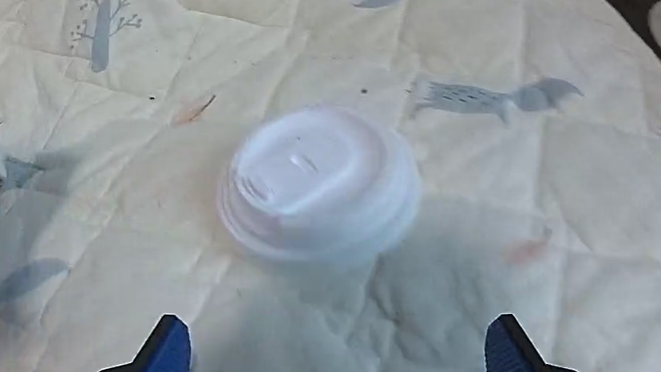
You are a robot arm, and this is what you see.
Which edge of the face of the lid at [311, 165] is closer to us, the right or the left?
right
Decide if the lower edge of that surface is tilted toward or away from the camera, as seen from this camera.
toward
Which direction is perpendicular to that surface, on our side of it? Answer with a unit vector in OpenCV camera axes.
(-0.10, -0.65, -0.75)
